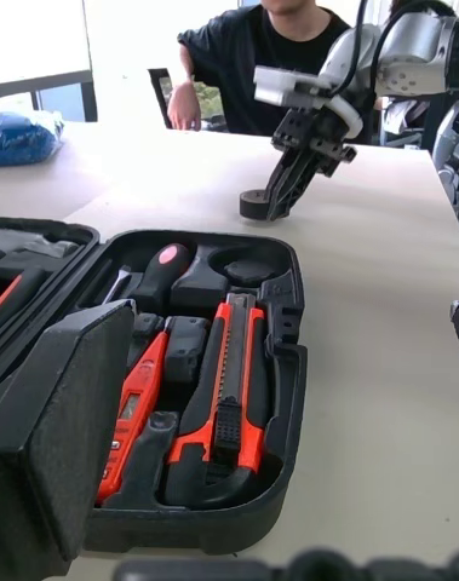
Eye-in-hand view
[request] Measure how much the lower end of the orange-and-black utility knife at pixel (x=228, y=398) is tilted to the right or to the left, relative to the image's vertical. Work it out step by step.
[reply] Ends: lower (x=209, y=512); upper (x=246, y=294)
Result: to the left by 10 deg
